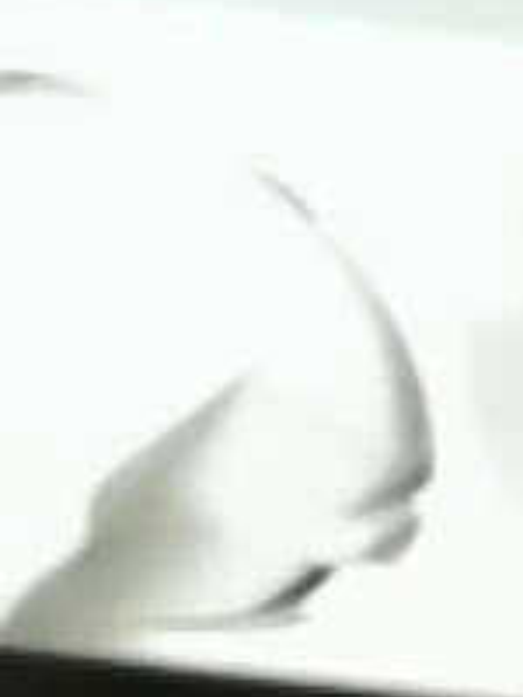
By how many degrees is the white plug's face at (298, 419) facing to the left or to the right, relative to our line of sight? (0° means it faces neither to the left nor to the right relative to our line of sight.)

left by 34°

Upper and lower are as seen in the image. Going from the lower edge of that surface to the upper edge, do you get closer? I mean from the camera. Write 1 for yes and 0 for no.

1

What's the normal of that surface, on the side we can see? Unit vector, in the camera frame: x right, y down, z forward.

[-0.54, 0.31, -0.78]

